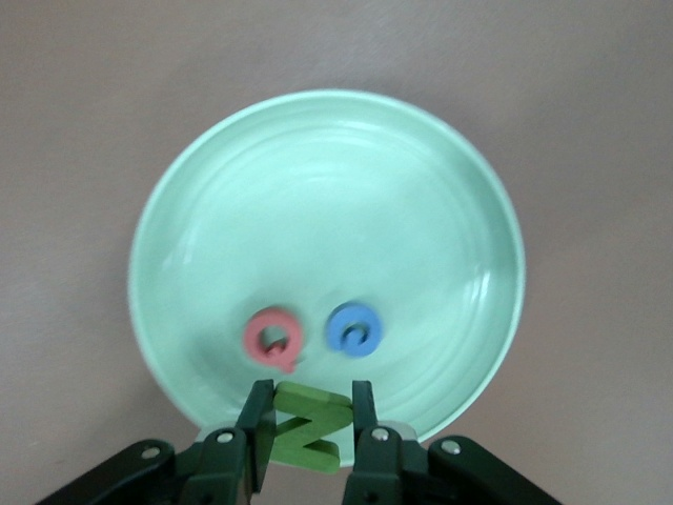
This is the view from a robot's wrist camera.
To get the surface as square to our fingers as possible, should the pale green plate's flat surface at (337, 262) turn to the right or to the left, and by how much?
Turn it 3 deg left.
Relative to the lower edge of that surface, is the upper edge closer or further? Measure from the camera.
Closer.
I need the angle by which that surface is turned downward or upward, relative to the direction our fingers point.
7 deg down.
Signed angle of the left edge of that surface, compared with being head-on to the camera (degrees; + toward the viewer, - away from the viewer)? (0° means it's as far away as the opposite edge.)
4
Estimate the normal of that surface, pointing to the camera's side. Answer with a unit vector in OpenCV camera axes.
[0.06, 0.24, -0.97]
